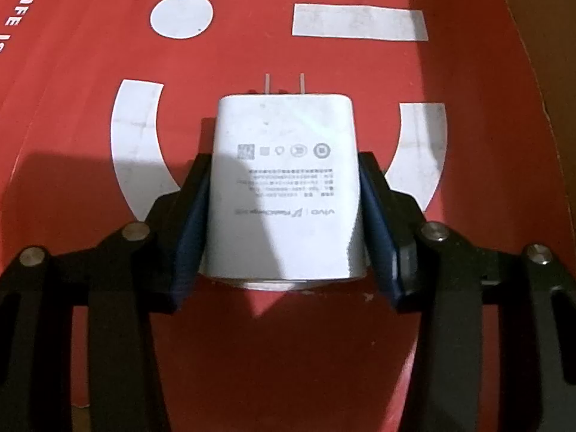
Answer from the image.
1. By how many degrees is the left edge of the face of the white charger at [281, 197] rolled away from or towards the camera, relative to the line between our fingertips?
Away by 2°
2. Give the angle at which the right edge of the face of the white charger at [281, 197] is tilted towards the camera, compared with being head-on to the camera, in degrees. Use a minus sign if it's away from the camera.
2
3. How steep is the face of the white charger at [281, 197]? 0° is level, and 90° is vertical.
4°
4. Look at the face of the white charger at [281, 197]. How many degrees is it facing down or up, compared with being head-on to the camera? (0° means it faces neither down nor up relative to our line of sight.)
Up by 21°
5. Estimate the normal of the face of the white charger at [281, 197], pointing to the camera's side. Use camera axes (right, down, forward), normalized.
[-0.02, -0.30, -0.95]
